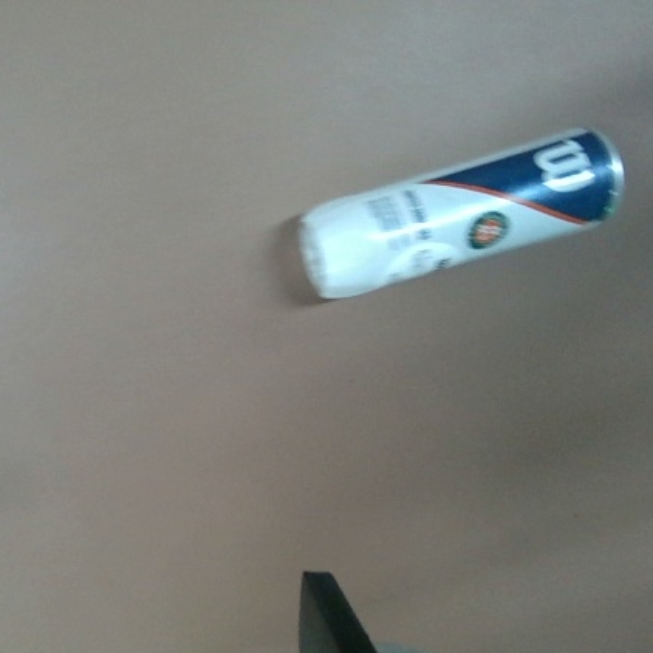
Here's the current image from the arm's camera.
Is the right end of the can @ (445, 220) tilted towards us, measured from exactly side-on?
no

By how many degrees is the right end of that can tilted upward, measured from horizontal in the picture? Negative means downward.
17

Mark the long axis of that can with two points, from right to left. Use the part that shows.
(622, 165) and (304, 263)

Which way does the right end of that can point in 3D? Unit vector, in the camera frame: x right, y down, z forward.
x=0.94, y=-0.28, z=0.17

